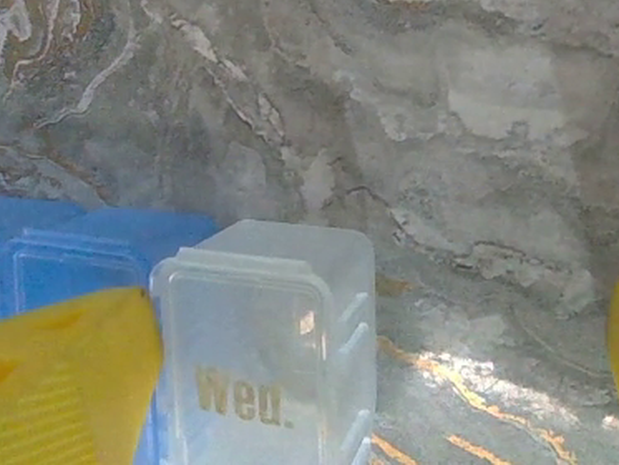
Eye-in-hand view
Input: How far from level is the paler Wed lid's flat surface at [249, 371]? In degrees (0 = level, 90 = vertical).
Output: 7°
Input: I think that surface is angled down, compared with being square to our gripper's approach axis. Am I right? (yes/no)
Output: no
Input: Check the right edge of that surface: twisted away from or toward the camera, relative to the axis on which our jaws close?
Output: toward
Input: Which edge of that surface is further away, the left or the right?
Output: left
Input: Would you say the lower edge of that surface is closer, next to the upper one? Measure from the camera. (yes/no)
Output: no
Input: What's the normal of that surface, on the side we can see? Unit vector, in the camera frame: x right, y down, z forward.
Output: (-0.29, 0.35, -0.89)
